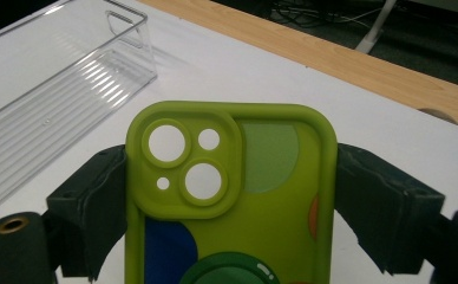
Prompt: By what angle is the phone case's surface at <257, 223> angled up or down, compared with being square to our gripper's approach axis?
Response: 19 degrees up

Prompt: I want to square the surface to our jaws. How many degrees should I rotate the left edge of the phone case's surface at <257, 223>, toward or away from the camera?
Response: turn it 3 degrees toward the camera

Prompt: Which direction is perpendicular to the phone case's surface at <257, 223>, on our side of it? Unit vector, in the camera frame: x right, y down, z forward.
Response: (0.04, -0.03, -1.00)

